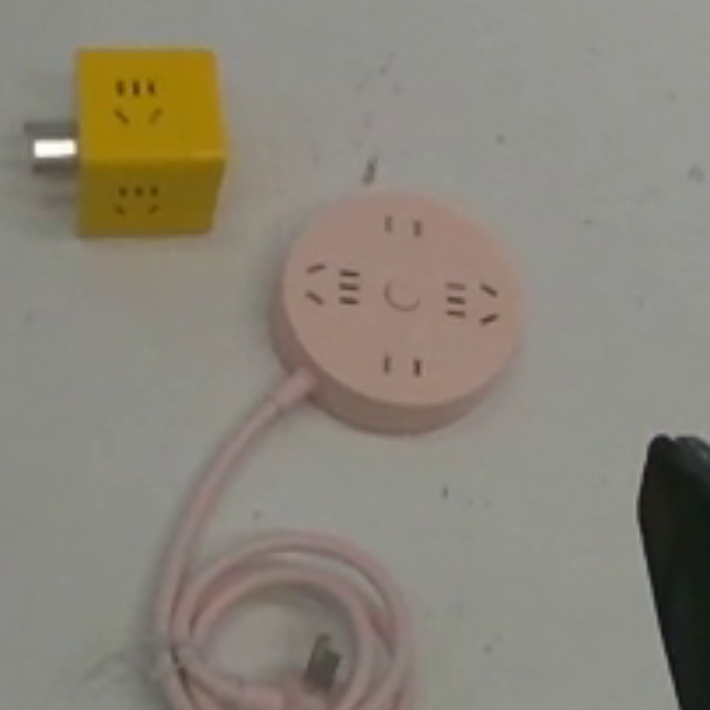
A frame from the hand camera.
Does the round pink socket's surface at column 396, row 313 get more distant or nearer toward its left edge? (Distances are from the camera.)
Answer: Nearer.
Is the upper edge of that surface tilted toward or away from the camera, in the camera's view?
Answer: Away.
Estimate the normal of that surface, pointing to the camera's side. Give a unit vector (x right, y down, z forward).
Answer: x=0.17, y=-0.42, z=-0.89
